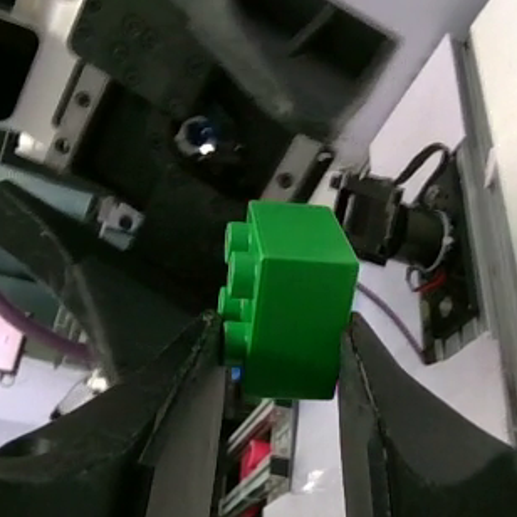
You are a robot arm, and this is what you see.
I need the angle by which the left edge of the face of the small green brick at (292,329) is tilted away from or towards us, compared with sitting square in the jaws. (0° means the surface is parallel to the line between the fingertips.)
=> 6 degrees towards
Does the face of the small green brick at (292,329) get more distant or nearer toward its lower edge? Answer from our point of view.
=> More distant
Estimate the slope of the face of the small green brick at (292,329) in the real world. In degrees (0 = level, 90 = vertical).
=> 85 degrees
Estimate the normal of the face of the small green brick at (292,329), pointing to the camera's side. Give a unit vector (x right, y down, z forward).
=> (0.03, 0.37, -0.93)
